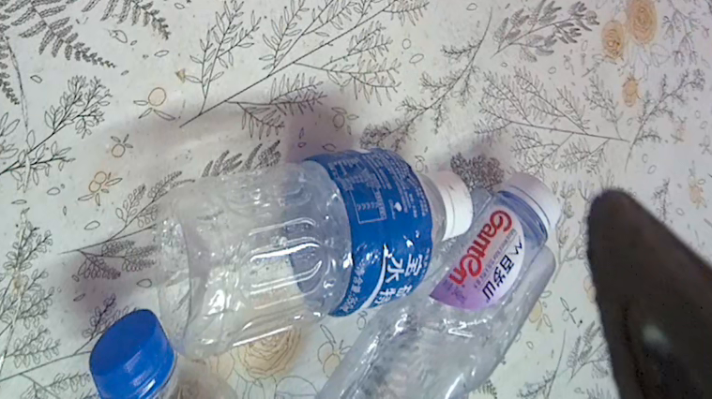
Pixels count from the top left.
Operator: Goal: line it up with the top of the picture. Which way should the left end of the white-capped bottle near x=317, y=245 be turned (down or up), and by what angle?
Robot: Turn it 20° up
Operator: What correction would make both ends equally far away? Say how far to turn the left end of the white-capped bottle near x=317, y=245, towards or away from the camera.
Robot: Turn it 25° away from the camera
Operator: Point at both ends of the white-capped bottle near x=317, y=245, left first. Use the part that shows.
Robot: x=157, y=302 and x=468, y=190
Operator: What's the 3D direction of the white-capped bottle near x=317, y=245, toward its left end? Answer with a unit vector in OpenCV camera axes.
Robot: x=-0.85, y=0.25, z=-0.47
